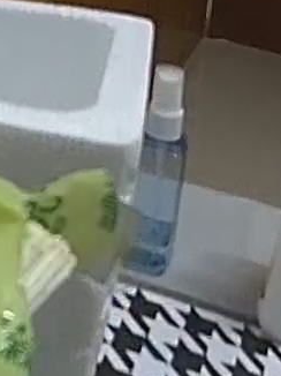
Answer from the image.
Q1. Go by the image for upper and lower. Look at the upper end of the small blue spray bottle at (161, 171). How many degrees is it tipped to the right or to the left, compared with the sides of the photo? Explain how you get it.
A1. Ends: upper (167, 63); lower (150, 278)
Result: Right by 5 degrees

